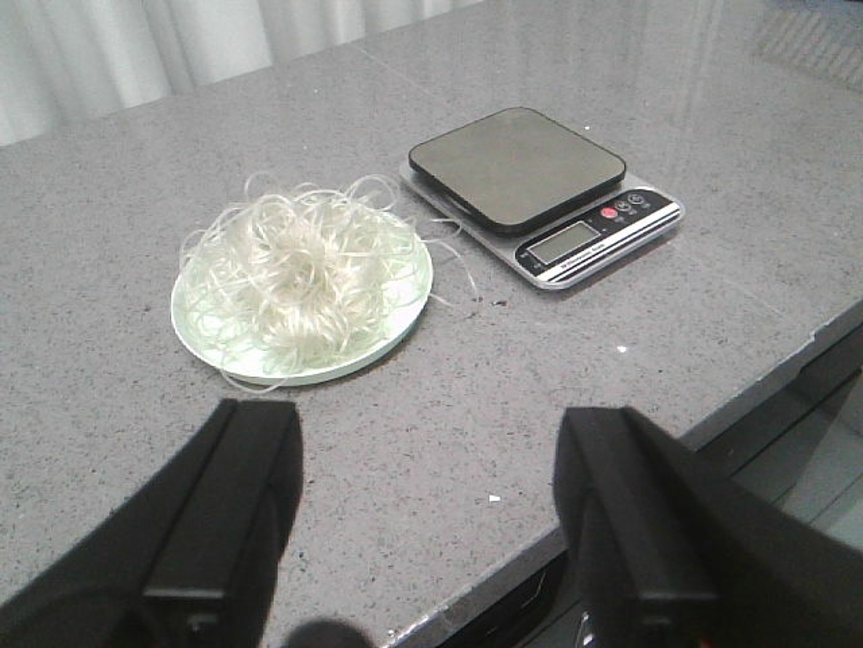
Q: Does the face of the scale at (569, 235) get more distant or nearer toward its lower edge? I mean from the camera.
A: nearer
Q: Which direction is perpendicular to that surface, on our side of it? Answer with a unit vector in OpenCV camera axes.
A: x=0.03, y=-0.64, z=-0.77
